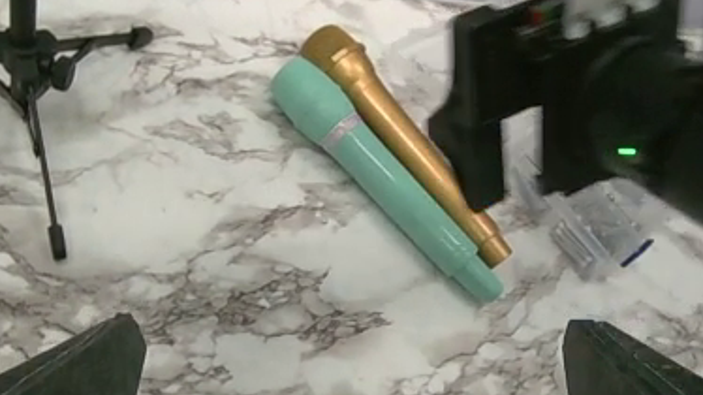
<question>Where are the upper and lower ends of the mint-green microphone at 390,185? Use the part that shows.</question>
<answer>281,69 and 496,298</answer>
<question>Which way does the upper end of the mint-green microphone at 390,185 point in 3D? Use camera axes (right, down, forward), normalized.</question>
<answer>[-0.68, -0.73, 0.09]</answer>
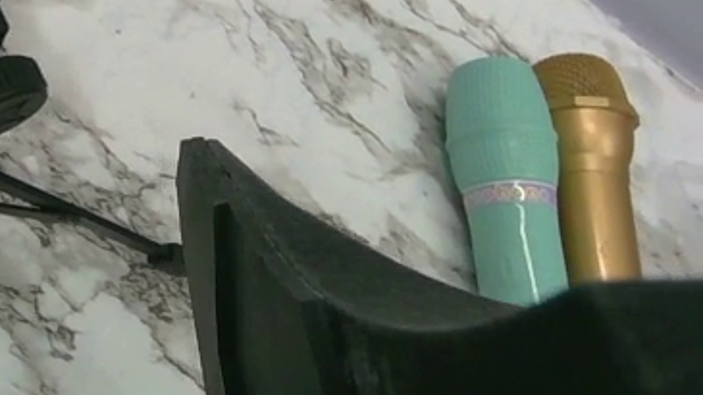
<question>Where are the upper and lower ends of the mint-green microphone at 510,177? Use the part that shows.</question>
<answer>492,57 and 529,303</answer>
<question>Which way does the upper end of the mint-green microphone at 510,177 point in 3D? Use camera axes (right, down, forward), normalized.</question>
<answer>[-0.04, -0.97, 0.23]</answer>
